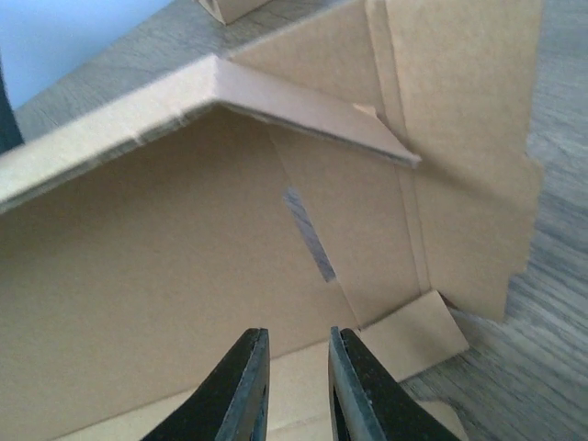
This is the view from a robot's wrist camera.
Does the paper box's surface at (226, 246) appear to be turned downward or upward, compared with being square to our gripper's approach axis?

down

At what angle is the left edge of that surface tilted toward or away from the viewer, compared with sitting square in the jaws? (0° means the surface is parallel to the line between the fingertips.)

12° toward

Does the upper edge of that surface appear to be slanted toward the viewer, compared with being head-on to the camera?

yep

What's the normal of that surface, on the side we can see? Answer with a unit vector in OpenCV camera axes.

(0.20, 0.63, -0.75)

